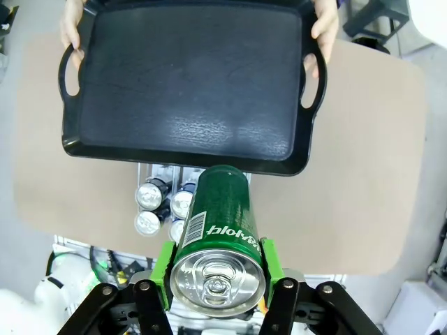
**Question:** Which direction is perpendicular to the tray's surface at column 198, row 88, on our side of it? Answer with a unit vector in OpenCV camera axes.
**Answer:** x=-0.05, y=0.14, z=-0.99

